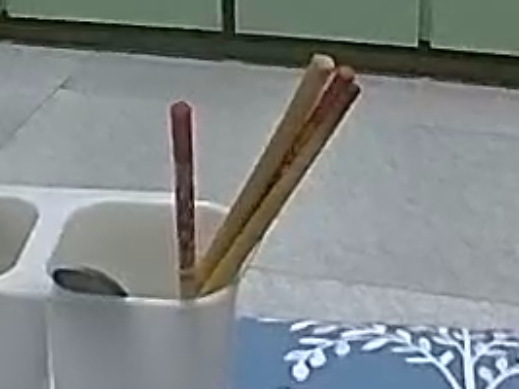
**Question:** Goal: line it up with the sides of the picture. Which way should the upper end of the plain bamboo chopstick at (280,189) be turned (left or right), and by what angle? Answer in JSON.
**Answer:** {"turn": "left", "degrees": 34}

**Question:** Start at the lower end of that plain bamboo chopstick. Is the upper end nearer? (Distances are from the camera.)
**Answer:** yes

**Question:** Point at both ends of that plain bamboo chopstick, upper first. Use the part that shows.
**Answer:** (355,76) and (203,299)

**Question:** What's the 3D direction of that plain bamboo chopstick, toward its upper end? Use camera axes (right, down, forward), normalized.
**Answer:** (0.44, -0.65, -0.61)

